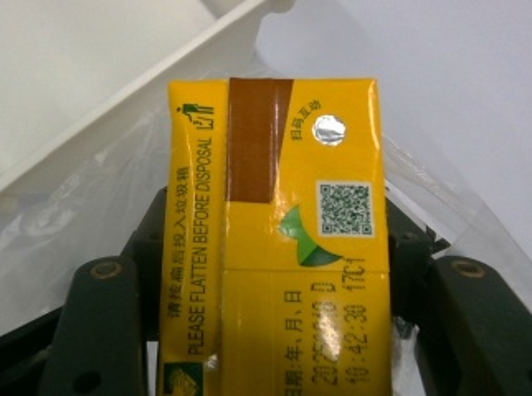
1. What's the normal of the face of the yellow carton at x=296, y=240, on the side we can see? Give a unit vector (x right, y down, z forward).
[0.03, -0.23, -0.97]
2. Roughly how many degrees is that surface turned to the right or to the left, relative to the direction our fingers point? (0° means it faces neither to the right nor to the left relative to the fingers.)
left by 2 deg
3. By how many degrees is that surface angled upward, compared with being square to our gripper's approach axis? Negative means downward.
31
